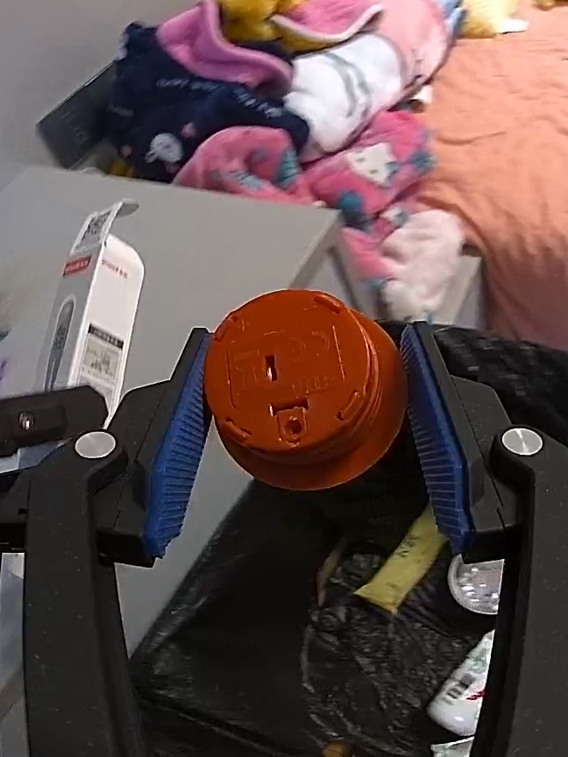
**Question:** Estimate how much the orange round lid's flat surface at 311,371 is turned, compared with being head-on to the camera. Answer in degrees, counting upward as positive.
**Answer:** 18

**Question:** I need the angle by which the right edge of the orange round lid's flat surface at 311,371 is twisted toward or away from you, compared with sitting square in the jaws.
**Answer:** 10 deg toward me

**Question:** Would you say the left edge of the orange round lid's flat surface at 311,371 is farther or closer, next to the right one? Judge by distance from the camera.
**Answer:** Farther

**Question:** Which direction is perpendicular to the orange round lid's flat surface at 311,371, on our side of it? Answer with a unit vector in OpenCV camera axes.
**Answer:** x=-0.21, y=-0.29, z=-0.93

